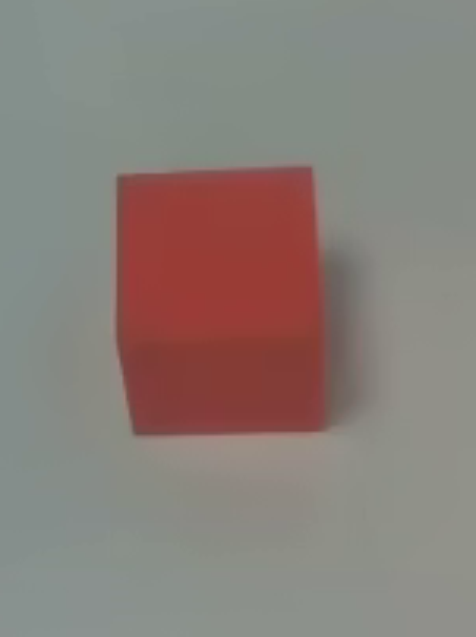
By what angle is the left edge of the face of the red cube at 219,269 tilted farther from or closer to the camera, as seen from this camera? 2° farther from the camera
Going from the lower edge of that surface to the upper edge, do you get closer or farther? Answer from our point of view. farther
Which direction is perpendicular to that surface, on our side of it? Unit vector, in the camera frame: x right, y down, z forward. [-0.02, -0.55, -0.84]
